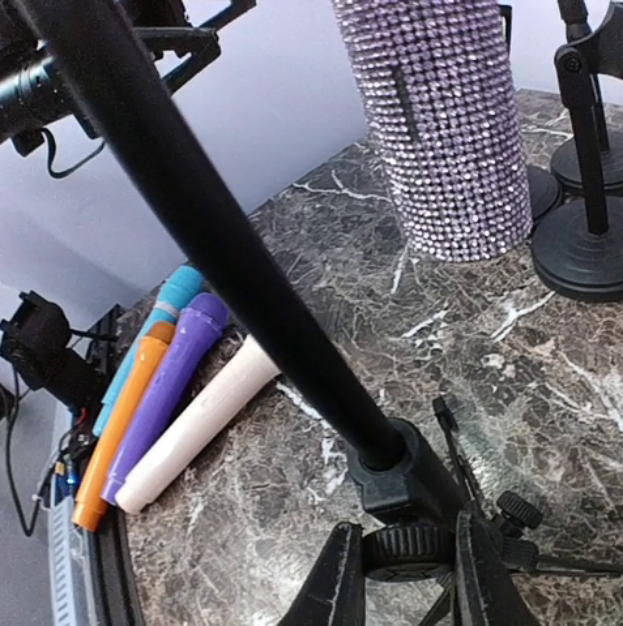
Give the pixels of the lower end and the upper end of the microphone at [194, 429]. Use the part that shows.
[122, 509] and [268, 352]
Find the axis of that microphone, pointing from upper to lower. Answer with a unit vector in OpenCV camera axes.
[-0.70, 0.70, -0.13]
